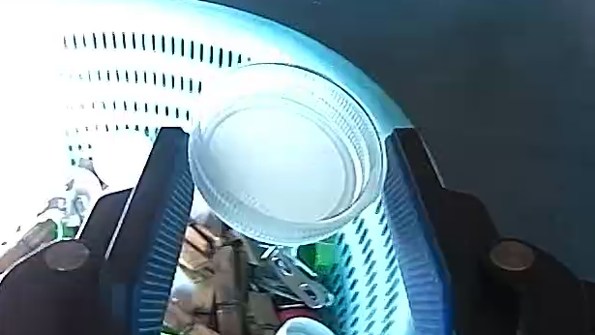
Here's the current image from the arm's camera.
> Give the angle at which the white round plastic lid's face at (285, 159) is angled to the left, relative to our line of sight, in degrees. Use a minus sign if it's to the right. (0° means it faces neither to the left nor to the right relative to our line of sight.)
1
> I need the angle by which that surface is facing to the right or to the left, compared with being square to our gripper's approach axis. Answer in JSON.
{"direction": "left", "degrees": 3}
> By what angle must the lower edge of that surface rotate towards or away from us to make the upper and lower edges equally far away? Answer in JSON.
{"turn": "away", "degrees": 6}
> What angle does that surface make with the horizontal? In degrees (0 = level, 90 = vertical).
36 degrees
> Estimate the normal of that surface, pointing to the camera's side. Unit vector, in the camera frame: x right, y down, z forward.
x=-0.01, y=-0.09, z=-1.00
